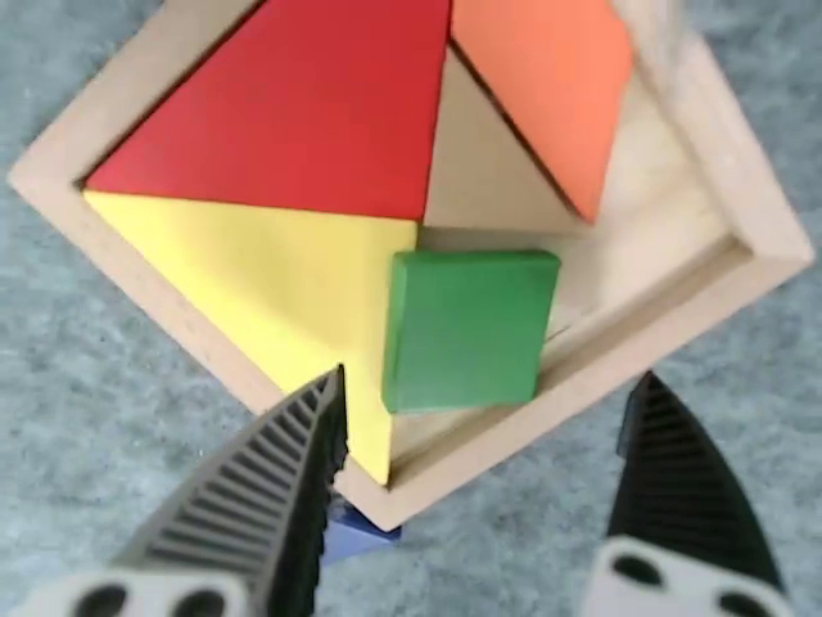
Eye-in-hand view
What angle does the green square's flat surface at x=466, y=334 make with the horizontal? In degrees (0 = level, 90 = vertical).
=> 8°
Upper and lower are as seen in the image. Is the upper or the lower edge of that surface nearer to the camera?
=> Upper
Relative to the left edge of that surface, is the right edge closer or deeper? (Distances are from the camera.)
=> Deeper
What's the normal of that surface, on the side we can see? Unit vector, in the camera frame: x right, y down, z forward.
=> x=0.16, y=0.36, z=-0.92
